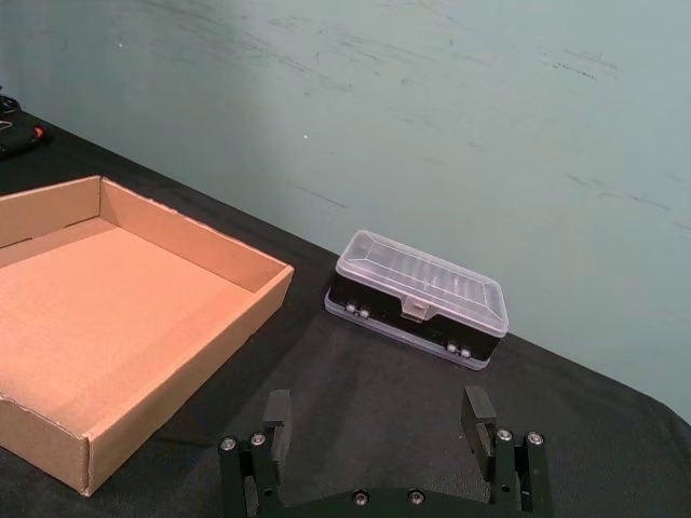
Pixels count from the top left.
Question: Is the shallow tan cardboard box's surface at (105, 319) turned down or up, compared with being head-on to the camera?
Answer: up

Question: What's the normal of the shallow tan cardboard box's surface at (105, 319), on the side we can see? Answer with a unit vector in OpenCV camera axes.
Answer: [0.31, -0.84, -0.45]

